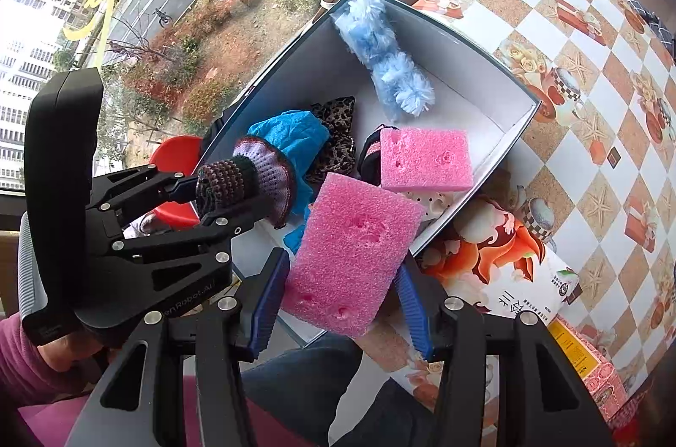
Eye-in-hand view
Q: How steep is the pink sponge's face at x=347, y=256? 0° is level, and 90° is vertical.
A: 10 deg
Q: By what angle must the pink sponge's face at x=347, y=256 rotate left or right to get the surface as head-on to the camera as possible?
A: turn it 7 deg right
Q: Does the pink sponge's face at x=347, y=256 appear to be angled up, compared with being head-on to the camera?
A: no
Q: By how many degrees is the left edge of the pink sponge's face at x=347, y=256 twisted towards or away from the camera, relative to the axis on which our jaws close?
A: 8 deg away
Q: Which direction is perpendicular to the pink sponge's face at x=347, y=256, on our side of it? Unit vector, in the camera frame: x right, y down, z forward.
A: (-0.15, 0.12, -0.98)
